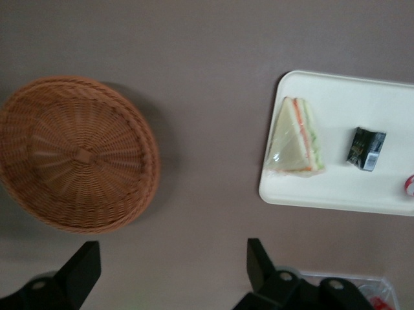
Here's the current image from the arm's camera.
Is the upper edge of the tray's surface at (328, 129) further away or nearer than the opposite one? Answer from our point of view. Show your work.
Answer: Normal (right, down, forward): [0.02, 0.28, -0.96]
Result: nearer
